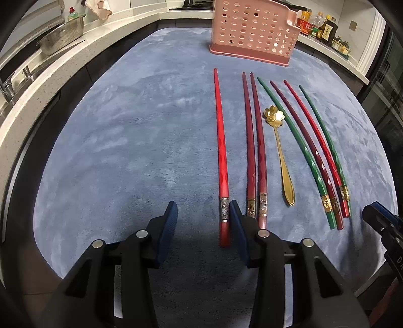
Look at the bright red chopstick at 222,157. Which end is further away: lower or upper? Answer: upper
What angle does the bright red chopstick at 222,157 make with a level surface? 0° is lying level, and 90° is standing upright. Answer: 0°
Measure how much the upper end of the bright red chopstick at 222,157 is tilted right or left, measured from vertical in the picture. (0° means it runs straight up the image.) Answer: 3° left
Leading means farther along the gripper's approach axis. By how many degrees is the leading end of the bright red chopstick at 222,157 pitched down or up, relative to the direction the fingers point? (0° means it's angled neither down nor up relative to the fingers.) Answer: 47° up
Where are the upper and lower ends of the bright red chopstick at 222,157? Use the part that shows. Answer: 215,68 and 224,246
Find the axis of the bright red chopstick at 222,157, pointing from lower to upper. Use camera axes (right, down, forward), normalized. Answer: x=0.02, y=-0.89, z=0.46
